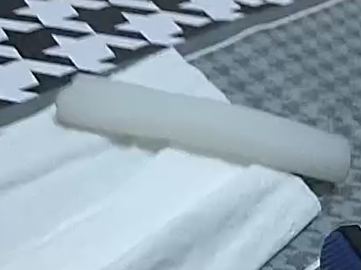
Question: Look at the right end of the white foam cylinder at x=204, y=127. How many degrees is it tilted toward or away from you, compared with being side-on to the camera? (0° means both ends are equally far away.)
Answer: Toward by 3°

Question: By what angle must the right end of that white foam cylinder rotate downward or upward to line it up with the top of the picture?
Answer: Turn it up by 13°

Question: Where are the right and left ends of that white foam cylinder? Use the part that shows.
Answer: x=351, y=159 and x=58, y=94

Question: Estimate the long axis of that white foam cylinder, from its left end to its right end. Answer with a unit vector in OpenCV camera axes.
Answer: [0.97, 0.22, -0.09]

